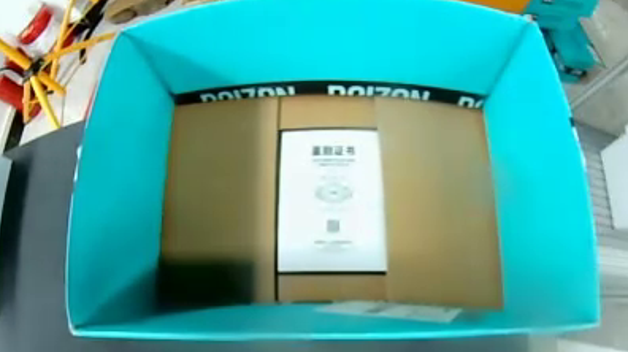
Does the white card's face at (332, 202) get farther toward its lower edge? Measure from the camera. No
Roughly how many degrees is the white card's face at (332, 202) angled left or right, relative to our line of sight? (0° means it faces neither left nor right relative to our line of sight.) Left by 1°
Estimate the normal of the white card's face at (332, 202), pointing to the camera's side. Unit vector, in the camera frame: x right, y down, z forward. [-0.07, -0.35, -0.94]
